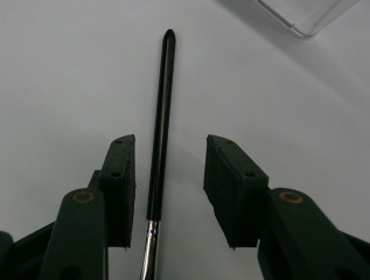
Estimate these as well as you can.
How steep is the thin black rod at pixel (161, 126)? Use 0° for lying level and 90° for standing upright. 1 degree
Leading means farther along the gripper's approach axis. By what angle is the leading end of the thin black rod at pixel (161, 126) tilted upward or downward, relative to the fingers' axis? upward by 65 degrees
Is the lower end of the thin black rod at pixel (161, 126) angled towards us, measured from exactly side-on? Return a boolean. true
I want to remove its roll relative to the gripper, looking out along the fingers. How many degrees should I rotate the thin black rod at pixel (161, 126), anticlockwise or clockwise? turn it anticlockwise by 6 degrees
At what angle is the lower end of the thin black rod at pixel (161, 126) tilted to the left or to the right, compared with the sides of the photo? to the left by 5 degrees
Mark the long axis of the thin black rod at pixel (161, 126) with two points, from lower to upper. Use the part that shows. (153, 220) and (170, 29)
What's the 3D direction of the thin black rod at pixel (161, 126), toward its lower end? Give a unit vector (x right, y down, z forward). x=-0.08, y=0.99, z=-0.15
